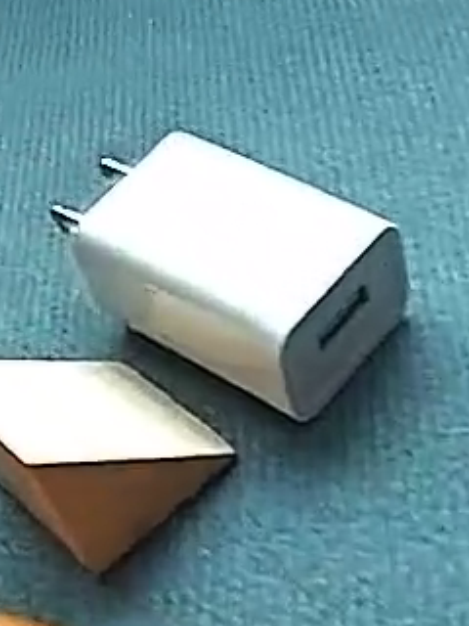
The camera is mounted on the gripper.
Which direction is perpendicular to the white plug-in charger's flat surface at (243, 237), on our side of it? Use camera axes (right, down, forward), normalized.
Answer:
[-0.21, -0.61, -0.76]
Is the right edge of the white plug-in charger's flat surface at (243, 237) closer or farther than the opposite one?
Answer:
Closer
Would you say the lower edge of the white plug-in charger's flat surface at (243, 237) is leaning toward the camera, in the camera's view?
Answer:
Yes
